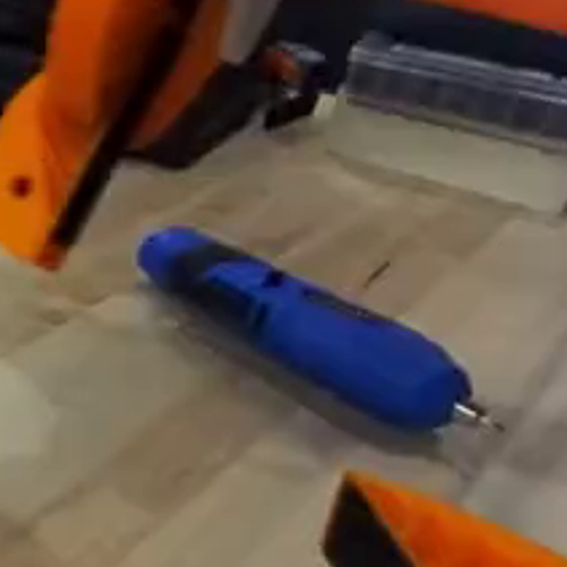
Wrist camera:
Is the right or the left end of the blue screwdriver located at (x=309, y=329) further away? left
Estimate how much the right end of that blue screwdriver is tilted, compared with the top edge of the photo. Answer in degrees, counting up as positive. -28
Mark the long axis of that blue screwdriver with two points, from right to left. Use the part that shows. (x=494, y=427) and (x=143, y=241)
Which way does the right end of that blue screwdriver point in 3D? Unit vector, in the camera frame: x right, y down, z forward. [0.75, 0.42, -0.52]
